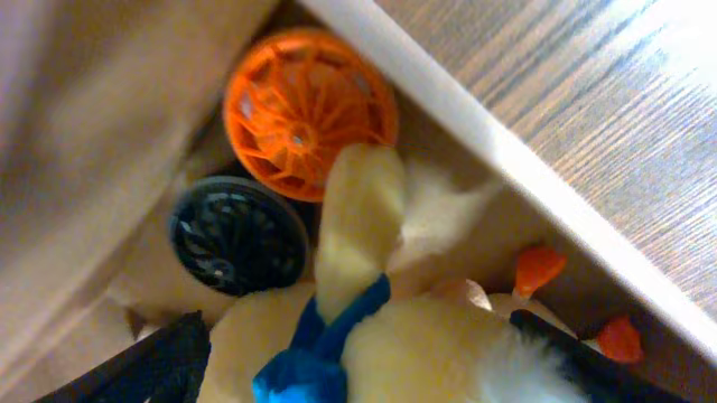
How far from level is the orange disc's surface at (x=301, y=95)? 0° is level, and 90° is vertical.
9°
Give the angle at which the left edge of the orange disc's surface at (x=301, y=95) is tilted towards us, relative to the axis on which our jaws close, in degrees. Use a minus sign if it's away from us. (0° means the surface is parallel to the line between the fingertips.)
1
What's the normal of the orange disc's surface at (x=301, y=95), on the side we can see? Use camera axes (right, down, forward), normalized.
x=0.00, y=0.34, z=-0.94
